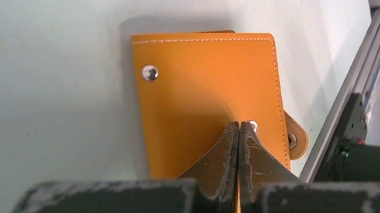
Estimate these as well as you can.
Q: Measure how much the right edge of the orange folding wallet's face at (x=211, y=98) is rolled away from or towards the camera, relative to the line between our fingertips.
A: 33 degrees away
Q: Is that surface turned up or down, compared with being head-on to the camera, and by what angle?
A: 5 degrees down
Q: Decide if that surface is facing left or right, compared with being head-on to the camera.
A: right
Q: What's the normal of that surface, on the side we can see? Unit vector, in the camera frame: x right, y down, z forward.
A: [0.39, 0.10, -0.91]
